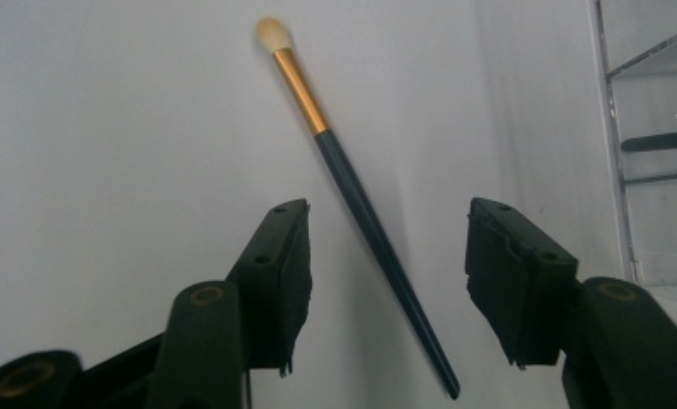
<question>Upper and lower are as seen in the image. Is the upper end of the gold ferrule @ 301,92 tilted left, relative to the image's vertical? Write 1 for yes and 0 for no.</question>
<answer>1</answer>
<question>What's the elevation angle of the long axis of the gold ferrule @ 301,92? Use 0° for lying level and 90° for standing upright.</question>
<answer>1 degree</answer>
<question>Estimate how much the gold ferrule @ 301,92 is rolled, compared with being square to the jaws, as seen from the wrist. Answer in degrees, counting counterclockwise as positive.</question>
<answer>28</answer>
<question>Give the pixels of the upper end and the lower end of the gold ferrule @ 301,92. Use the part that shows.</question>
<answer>279,49 and 321,132</answer>
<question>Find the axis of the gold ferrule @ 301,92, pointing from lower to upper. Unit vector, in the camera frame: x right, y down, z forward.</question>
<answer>x=-0.45, y=-0.89, z=0.03</answer>
